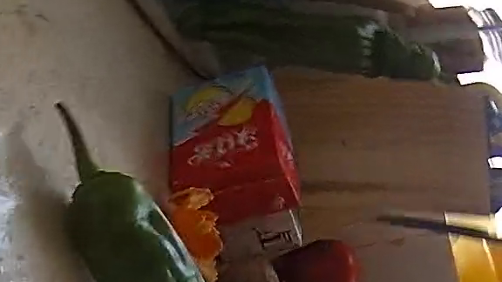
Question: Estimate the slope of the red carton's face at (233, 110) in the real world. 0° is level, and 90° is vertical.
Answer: 90°

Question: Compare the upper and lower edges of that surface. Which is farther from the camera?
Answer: Upper

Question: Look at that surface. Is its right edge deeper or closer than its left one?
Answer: Closer

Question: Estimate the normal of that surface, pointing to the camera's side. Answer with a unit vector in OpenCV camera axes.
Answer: (-0.33, -0.74, -0.59)

